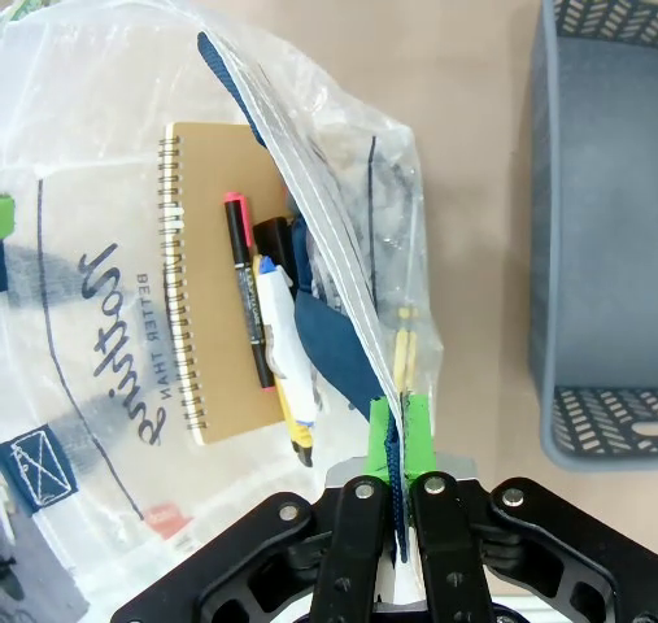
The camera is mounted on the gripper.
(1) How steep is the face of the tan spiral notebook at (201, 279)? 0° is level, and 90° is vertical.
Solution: 45°
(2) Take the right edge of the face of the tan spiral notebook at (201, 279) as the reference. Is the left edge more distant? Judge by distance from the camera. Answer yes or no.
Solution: no
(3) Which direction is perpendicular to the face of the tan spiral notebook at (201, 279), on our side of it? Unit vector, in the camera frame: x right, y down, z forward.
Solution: [0.49, 0.04, -0.87]
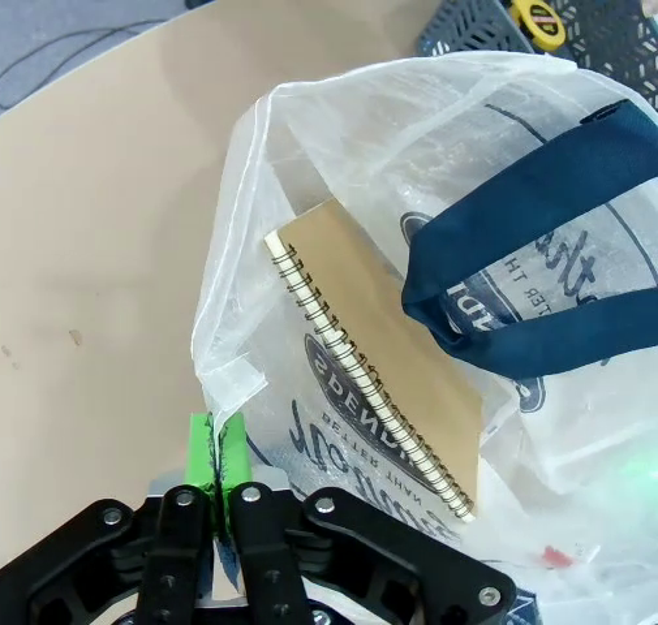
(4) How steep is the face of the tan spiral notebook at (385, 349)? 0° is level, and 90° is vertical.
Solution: 24°
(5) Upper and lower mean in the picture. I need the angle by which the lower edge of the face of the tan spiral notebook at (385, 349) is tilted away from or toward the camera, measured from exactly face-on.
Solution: 12° toward
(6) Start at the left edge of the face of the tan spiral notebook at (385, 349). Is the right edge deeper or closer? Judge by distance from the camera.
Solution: deeper
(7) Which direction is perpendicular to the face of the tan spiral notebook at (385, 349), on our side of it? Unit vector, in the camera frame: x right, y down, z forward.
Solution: [0.55, -0.22, -0.81]
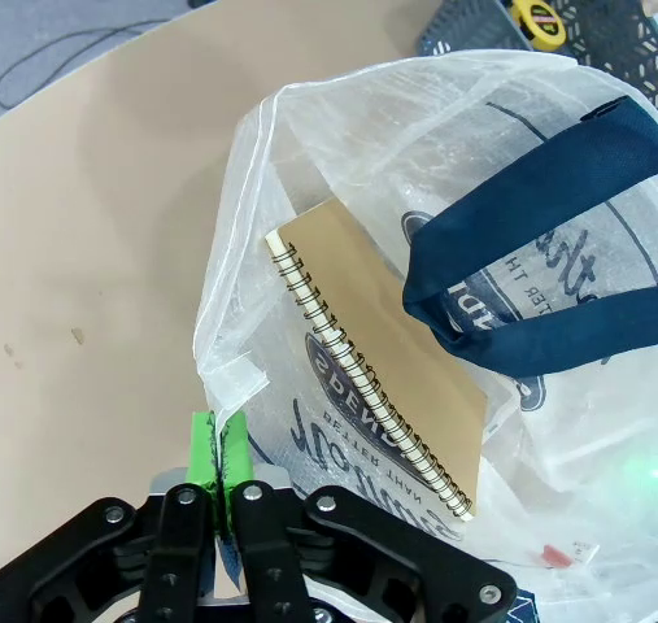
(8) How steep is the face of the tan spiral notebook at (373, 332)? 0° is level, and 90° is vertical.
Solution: 31°
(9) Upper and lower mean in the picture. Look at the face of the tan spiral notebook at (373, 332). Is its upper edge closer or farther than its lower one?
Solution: farther
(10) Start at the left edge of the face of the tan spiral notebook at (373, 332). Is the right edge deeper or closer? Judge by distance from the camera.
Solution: deeper
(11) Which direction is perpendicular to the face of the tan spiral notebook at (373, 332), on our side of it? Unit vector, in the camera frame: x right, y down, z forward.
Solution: [0.63, -0.27, -0.73]
